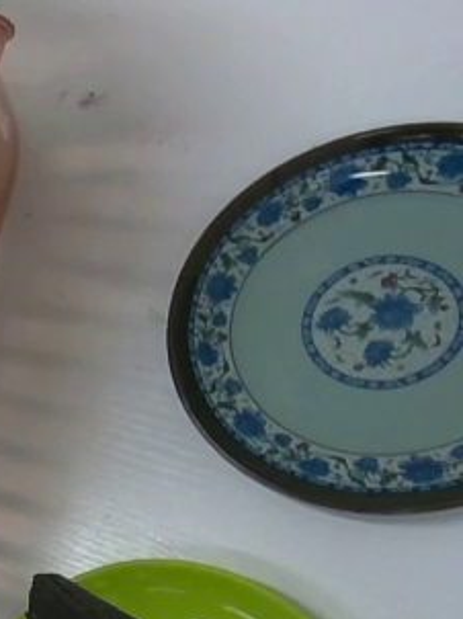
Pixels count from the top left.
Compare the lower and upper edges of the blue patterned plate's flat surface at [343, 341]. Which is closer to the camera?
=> lower
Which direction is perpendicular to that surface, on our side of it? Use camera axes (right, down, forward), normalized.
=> (-0.08, -0.34, -0.94)
